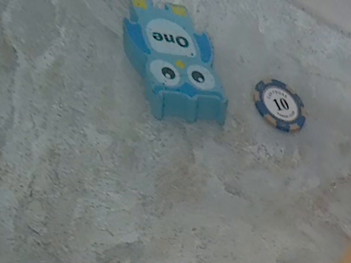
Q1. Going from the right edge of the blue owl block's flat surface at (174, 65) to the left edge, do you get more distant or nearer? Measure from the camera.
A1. Nearer.

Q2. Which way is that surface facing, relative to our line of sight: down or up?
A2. Up.

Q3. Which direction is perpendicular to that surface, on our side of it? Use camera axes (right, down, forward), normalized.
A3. x=0.15, y=-0.73, z=-0.66

